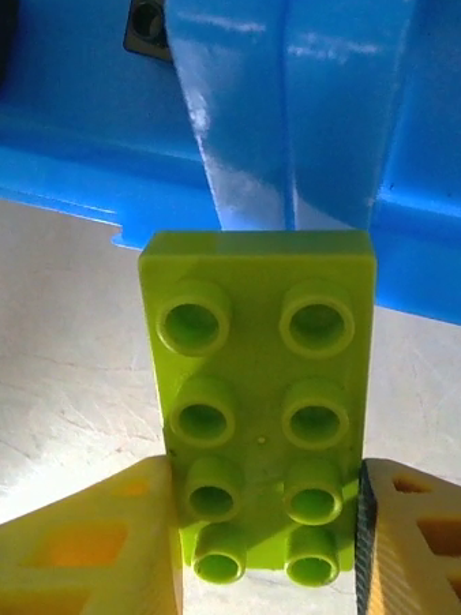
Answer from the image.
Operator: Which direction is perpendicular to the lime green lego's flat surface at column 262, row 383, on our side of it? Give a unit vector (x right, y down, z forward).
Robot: [-0.12, 0.41, -0.90]
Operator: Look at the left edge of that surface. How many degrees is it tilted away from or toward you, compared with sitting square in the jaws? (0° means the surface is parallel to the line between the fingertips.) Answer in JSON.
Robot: {"direction": "away", "degrees": 3}
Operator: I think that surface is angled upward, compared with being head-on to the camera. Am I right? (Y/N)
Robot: N
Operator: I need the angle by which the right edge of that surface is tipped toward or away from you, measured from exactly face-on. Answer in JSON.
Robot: {"direction": "toward", "degrees": 4}
